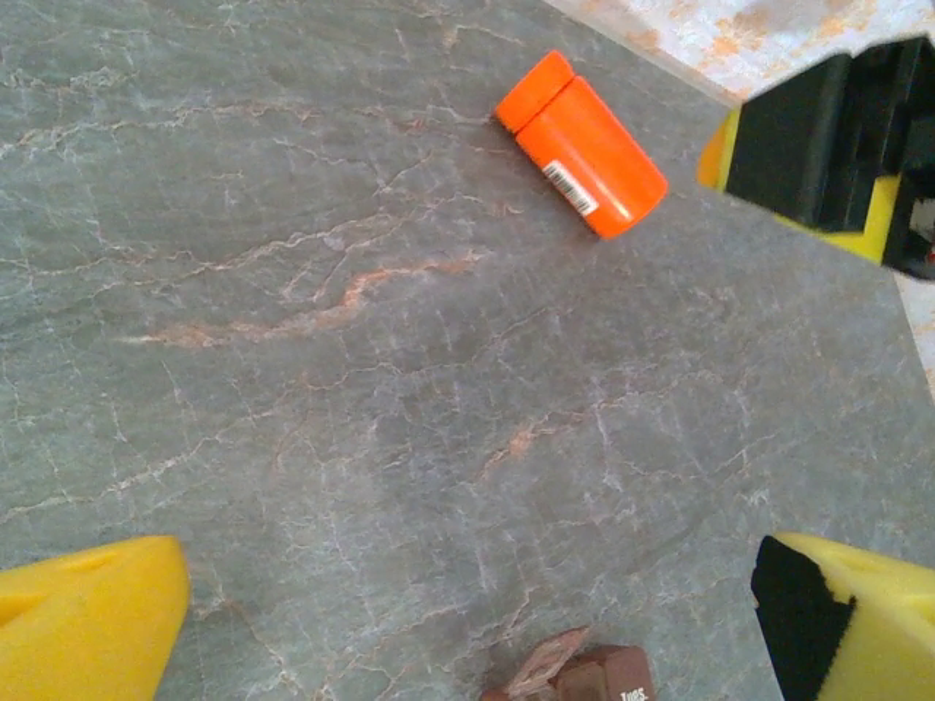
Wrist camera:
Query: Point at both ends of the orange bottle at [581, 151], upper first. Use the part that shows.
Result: [522, 80] and [638, 221]
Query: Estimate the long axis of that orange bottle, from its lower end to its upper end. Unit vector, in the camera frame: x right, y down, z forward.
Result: [-0.68, -0.70, -0.22]
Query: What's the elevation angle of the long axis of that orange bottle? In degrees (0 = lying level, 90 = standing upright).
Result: 1°
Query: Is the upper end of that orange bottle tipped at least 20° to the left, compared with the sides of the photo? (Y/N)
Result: Y
